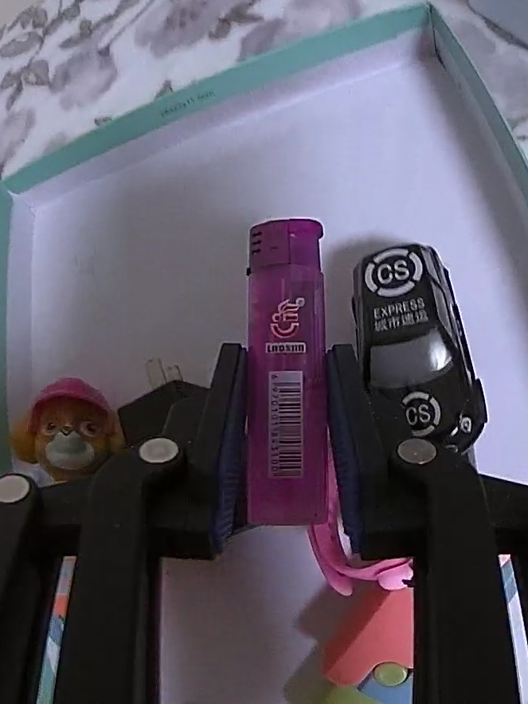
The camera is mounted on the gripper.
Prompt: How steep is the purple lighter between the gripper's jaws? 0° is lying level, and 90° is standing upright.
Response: 1°.

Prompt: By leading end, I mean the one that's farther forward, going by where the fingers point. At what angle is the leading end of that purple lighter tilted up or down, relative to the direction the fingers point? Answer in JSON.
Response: {"direction": "up", "degrees": 53}

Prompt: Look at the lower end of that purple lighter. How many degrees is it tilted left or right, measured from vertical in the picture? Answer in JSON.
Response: {"direction": "right", "degrees": 1}

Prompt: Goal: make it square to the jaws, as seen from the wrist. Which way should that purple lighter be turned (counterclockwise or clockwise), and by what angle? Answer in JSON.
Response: {"turn": "clockwise", "degrees": 1}

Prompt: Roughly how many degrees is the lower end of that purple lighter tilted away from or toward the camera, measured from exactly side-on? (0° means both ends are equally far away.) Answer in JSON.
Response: {"direction": "toward", "degrees": 6}

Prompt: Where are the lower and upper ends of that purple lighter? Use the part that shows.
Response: (287, 527) and (283, 218)

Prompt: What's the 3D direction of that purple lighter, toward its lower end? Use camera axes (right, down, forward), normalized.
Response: [0.00, 0.99, -0.14]

